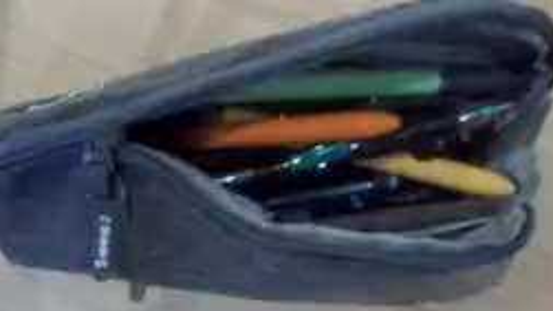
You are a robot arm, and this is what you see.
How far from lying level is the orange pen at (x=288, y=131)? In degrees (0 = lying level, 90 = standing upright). 2 degrees.
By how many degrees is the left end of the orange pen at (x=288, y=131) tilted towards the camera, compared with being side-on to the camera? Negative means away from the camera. 0
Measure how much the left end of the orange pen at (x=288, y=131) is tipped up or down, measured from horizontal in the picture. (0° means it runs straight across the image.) 4 degrees down.
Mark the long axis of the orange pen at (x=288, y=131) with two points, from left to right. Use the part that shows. (x=186, y=139) and (x=400, y=122)
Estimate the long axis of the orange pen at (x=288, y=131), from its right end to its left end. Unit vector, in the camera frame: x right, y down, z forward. [-1.00, 0.03, 0.01]
